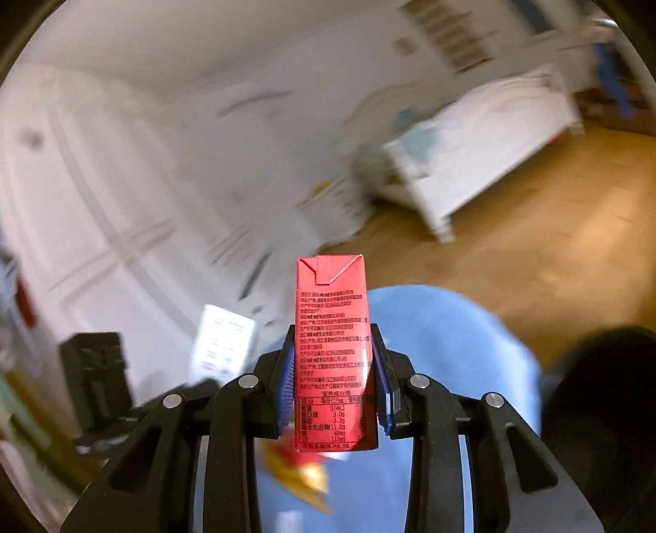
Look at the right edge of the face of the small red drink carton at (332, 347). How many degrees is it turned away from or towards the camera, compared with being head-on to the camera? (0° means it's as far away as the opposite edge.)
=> Towards by 5 degrees.
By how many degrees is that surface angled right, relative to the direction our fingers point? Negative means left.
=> -7
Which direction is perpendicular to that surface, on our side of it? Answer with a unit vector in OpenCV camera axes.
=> [-0.10, -0.44, -0.89]
